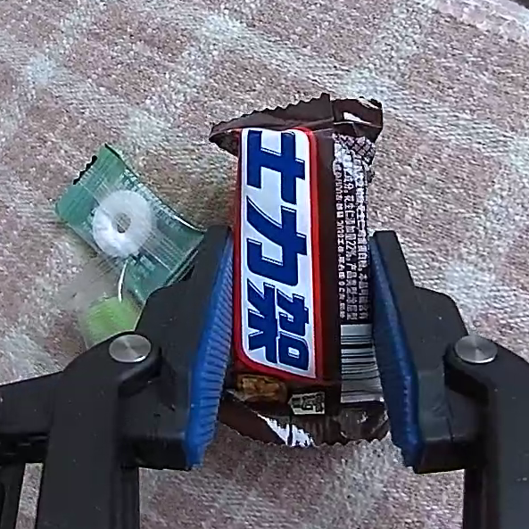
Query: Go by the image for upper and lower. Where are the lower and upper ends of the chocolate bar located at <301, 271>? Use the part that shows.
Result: <299, 444> and <301, 95>
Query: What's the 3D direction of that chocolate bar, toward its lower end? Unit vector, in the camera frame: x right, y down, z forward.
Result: [-0.02, 1.00, -0.03]
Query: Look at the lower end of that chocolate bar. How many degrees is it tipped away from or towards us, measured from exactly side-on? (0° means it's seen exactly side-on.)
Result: 1° towards us
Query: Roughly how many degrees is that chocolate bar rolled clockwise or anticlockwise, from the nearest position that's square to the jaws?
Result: 0°
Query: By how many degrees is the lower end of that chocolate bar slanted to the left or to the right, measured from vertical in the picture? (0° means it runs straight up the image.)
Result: 0°
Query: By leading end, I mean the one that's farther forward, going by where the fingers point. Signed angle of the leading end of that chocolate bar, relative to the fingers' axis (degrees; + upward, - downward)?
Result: 57
